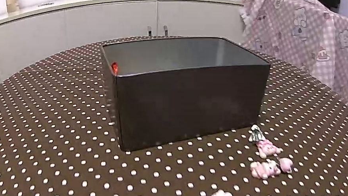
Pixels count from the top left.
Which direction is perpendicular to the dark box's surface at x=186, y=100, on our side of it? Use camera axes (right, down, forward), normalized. [0.37, 0.44, -0.82]
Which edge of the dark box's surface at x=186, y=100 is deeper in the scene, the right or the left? the right edge
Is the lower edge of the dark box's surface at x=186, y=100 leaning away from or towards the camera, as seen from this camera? away from the camera
